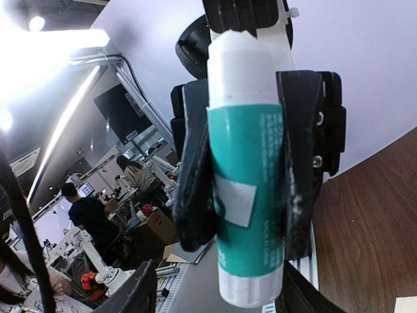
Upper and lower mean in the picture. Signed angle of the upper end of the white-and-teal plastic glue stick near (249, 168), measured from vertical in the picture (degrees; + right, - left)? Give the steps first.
Ends: upper (237, 30); lower (251, 307)
Result: -3
